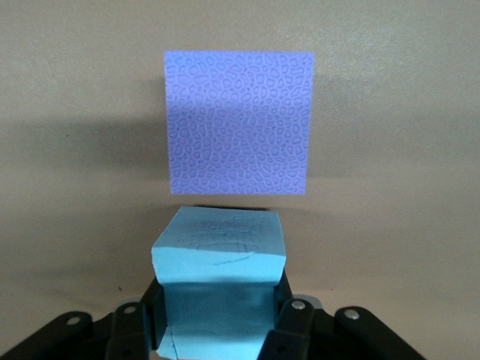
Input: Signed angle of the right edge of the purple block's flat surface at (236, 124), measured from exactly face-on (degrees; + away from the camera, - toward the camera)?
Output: -1
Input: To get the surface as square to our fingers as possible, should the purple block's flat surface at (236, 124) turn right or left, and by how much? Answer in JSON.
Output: {"turn": "none", "degrees": 0}
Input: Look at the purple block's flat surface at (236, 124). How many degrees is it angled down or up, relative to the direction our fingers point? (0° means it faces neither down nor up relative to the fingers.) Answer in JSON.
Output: {"direction": "down", "degrees": 9}
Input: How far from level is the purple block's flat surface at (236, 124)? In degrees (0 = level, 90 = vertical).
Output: 2°
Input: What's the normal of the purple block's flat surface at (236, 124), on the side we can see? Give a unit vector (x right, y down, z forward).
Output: [0.00, 0.27, -0.96]
